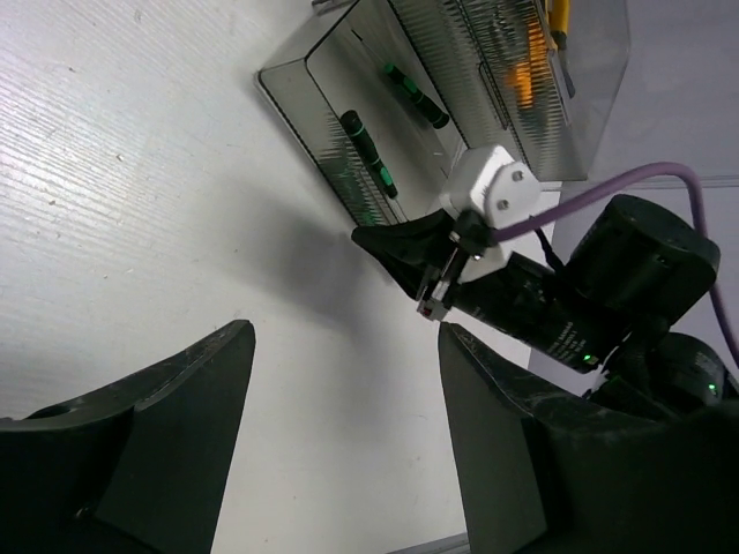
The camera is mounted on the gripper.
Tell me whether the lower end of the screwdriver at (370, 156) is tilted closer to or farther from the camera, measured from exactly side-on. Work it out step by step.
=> Ends: lower (394, 198); upper (345, 112)
Axis, upper to lower (right, down, forward): (0.40, 0.52, 0.75)
Result: Farther from the camera.
